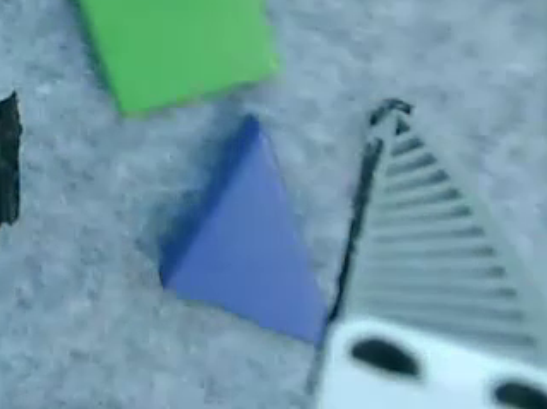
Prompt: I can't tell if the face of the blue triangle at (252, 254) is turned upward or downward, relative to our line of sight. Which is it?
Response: down

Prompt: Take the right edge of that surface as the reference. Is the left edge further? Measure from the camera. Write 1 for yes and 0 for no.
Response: 0

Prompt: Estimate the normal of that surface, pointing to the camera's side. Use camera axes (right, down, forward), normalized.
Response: x=0.22, y=0.56, z=-0.80

